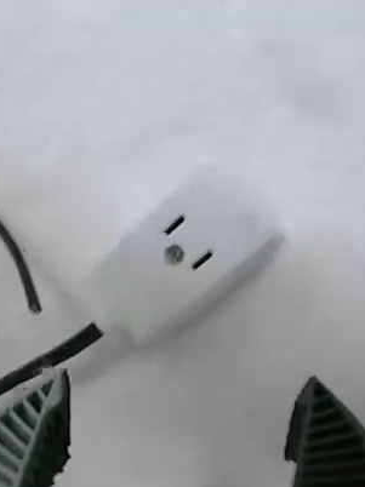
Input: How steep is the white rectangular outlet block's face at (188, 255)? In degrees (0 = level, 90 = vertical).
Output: 1°
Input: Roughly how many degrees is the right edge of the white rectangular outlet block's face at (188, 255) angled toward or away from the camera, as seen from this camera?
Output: 7° toward
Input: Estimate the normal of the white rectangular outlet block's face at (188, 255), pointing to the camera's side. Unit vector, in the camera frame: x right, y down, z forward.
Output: x=-0.14, y=0.00, z=-0.99
